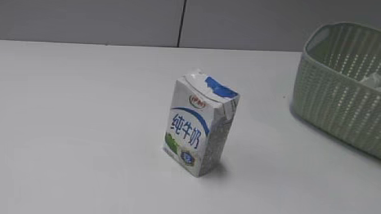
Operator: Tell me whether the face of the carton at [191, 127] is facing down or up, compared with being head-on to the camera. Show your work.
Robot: Normal (right, down, forward): (-0.70, 0.25, -0.67)
Result: Down
